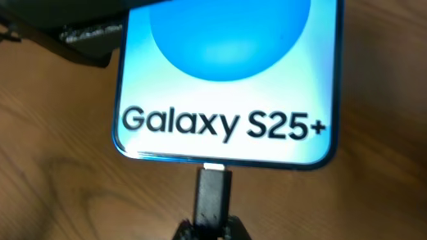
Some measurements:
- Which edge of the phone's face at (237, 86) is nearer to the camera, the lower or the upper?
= lower
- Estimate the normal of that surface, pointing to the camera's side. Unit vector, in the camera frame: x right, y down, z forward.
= [-0.15, -0.16, -0.98]
